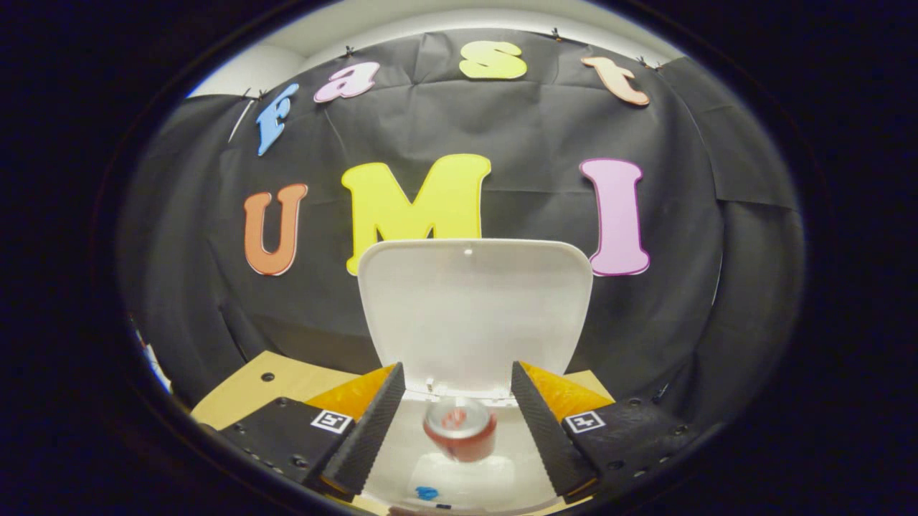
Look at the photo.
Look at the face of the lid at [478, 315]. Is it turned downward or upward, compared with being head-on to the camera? downward
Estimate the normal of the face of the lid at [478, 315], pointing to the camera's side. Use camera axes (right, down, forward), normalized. (-0.13, 0.29, -0.95)
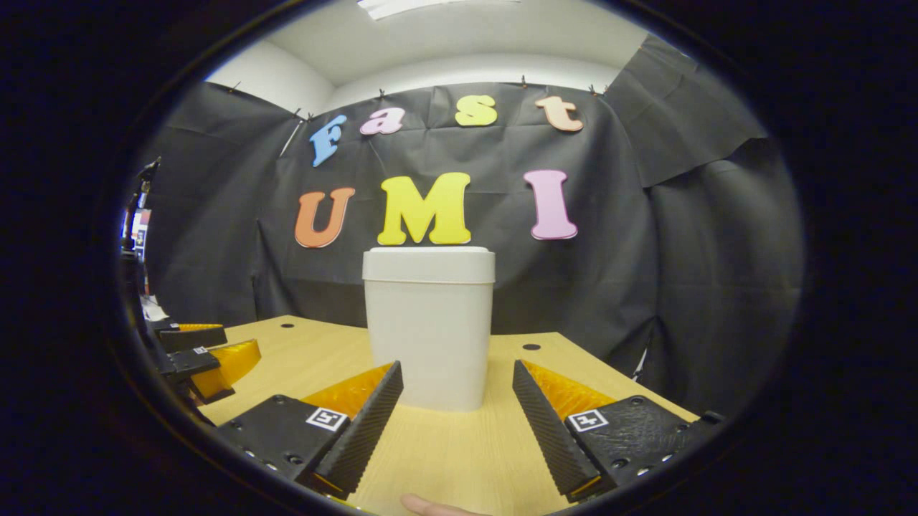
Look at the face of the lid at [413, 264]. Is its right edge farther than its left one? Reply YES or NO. NO
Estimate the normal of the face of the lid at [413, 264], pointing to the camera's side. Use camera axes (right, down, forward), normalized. (-0.16, -0.02, -0.99)
